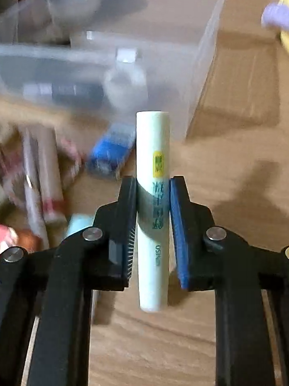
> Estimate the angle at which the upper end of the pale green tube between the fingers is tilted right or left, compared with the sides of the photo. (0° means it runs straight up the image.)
0 degrees
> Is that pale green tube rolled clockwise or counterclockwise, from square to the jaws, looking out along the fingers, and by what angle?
counterclockwise by 1 degree
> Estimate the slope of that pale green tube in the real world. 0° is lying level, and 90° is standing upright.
46 degrees
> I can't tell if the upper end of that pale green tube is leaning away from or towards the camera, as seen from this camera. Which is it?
towards
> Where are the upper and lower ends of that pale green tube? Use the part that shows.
153,111 and 153,311
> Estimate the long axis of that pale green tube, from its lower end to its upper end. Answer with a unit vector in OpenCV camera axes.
[-0.01, -0.95, -0.31]
